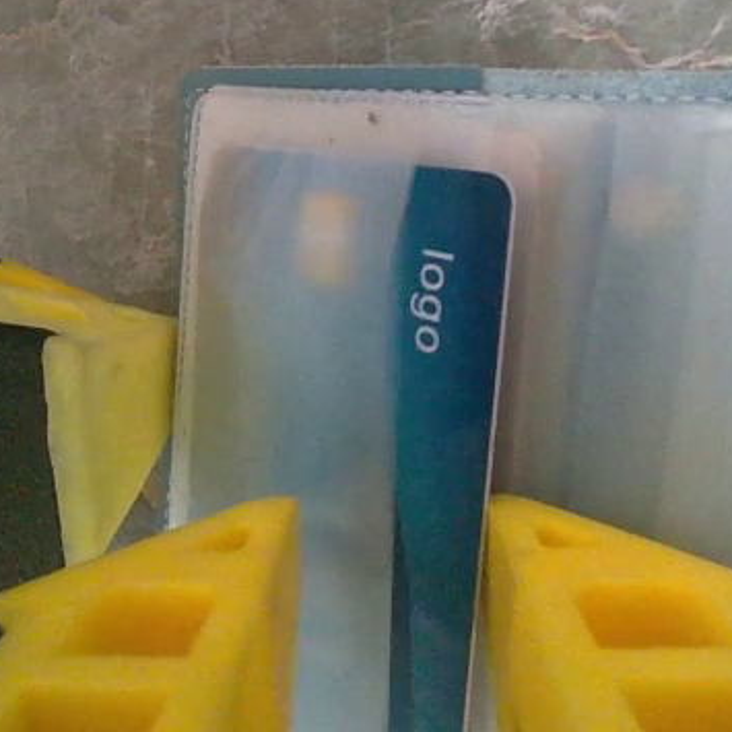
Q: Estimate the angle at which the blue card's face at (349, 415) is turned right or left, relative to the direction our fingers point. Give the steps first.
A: Normal (right, down, forward): [-0.64, 0.15, -0.75]
Fingers: [0.03, -0.58, 0.81]
Result: 41 degrees left
